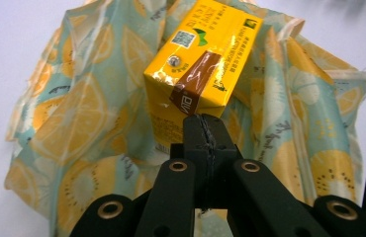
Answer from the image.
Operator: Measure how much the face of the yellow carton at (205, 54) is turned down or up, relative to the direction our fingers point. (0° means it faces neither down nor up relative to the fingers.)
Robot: Up by 40 degrees
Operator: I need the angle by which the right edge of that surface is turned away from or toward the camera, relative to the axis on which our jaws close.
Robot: Away from the camera by 3 degrees
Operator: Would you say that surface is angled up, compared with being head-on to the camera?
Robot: Yep
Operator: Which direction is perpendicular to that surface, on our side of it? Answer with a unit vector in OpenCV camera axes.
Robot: (0.06, -0.39, -0.92)
